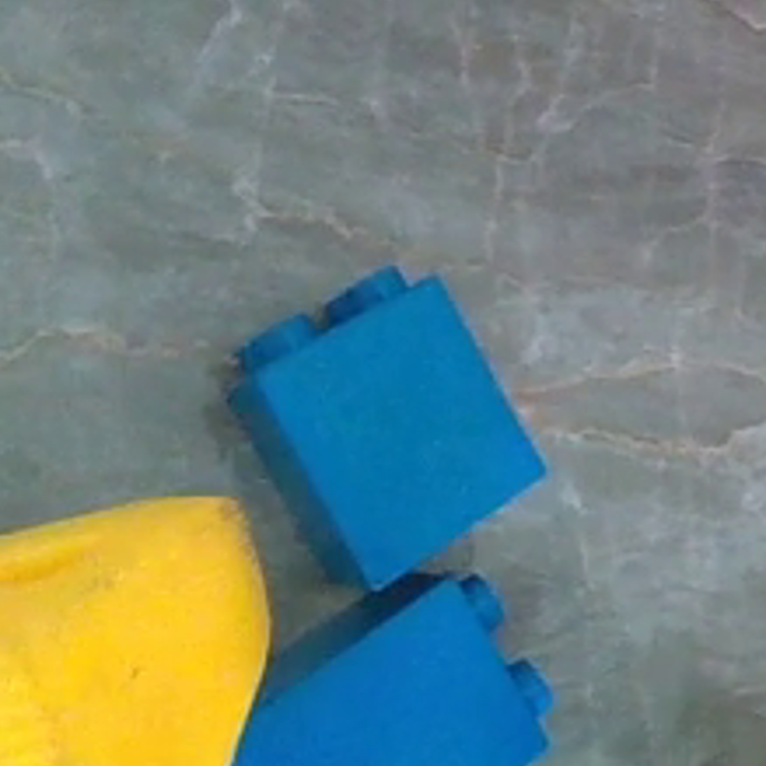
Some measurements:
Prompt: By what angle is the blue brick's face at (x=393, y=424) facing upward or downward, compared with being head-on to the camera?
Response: Up by 3°

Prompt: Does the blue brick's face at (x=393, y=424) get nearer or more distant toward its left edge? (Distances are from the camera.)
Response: Nearer

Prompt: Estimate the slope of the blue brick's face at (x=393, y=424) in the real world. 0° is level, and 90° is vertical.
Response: 1°

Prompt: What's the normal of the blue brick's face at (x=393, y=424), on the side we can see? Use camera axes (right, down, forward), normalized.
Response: (0.21, -0.07, -0.98)

